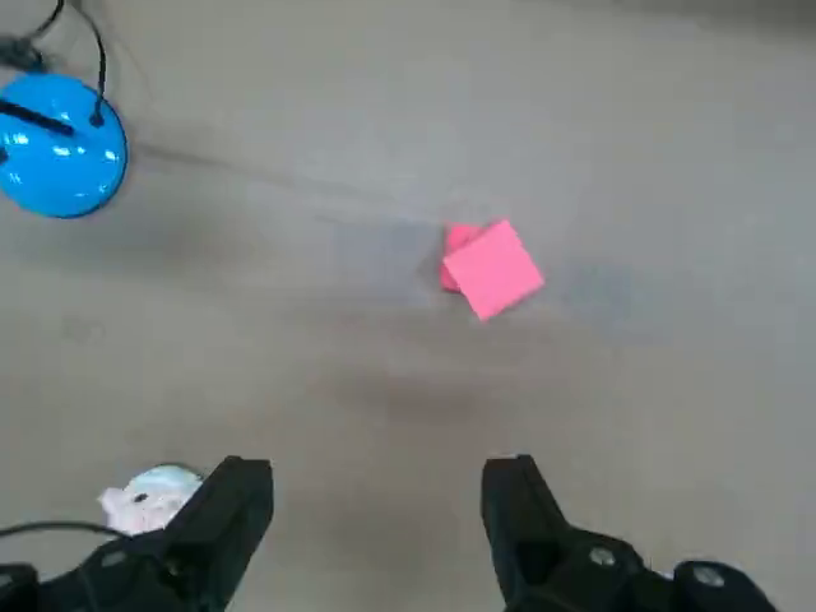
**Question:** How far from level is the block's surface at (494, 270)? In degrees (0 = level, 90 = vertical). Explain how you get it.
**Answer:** Normal (right, down, forward): (-0.01, 0.13, -0.99)
Up: (-0.01, 0.12, -0.99)
Result: 1 deg

